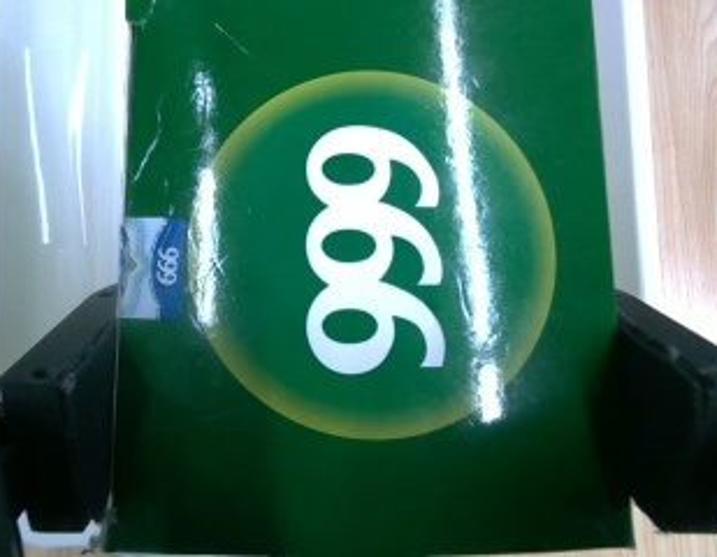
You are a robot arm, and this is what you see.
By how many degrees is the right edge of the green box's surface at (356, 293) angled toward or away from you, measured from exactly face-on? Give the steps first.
Normal (right, down, forward): (0.11, -0.05, -0.99)
Result: away by 6 degrees
